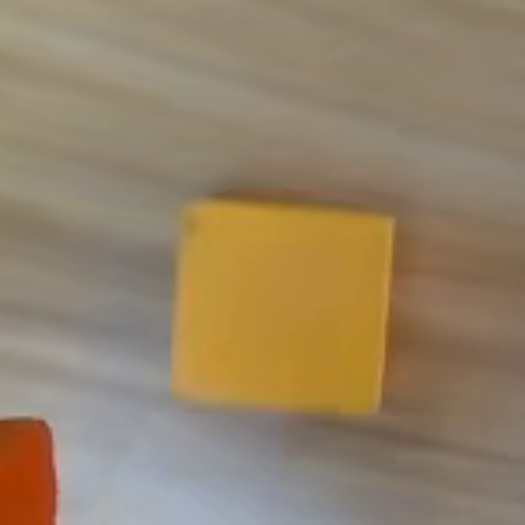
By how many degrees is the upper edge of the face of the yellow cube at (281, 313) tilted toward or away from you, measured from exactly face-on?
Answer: toward by 5 deg
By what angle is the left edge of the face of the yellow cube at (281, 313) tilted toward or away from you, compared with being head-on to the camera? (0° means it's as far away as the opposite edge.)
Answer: away by 3 deg
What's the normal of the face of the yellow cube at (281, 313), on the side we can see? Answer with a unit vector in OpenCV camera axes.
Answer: (-0.07, 0.05, -1.00)
